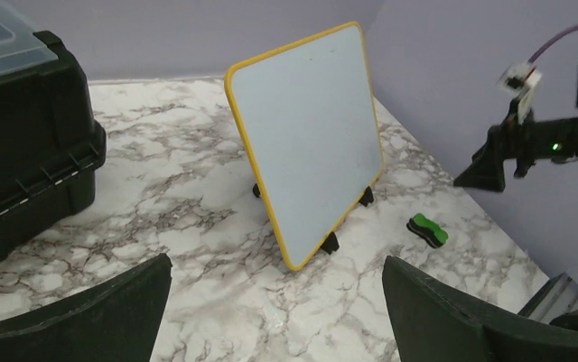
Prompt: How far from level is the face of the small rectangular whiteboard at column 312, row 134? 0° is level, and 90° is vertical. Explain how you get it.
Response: Normal (right, down, forward): (0.80, 0.01, -0.61)
Up: (0.34, -0.66, -0.67)
Result: 48 deg

